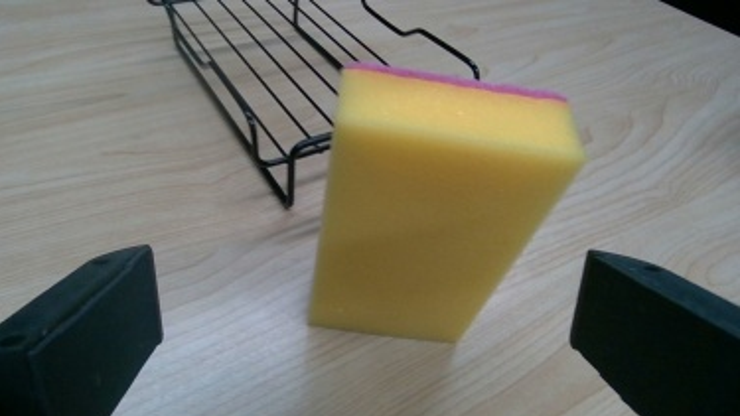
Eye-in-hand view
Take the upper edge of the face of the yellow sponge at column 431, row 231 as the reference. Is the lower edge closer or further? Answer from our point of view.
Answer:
Further
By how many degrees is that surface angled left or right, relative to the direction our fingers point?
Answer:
Left by 6°
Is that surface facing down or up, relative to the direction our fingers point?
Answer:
Down
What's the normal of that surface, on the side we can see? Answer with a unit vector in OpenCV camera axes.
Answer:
[-0.02, 0.70, -0.71]
